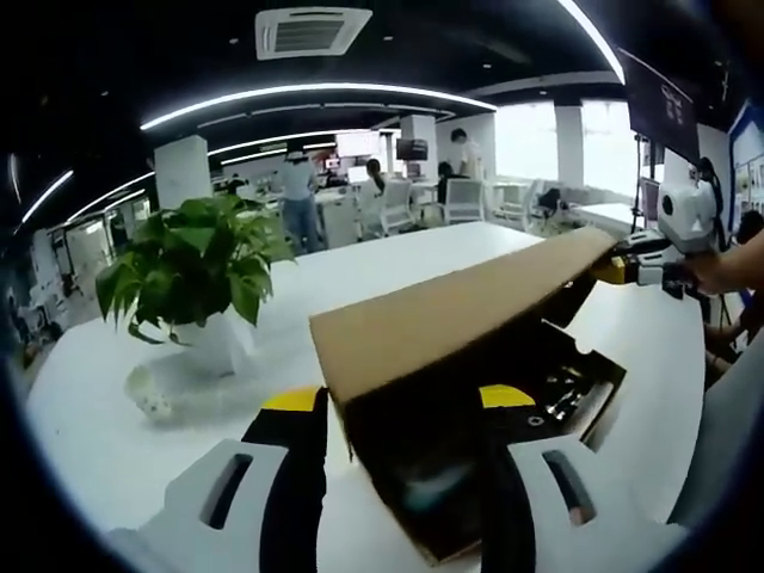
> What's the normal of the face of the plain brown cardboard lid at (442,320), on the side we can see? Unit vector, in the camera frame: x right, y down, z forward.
[-0.06, -0.85, -0.52]
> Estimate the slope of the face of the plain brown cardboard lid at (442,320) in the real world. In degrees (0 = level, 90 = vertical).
5°
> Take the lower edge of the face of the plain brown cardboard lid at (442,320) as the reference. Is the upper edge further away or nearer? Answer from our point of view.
further away
